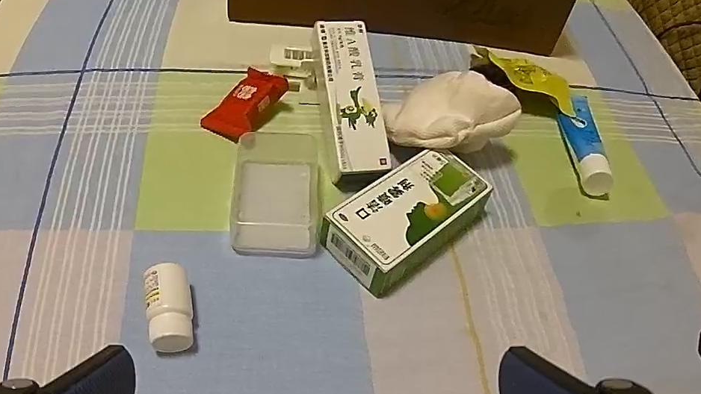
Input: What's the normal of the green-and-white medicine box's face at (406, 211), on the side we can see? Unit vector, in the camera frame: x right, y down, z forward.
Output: x=0.15, y=-0.63, z=-0.76
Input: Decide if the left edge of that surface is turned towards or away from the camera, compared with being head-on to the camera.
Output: towards
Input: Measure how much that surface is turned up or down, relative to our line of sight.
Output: 39 deg up
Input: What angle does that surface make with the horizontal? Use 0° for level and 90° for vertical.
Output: 2 deg
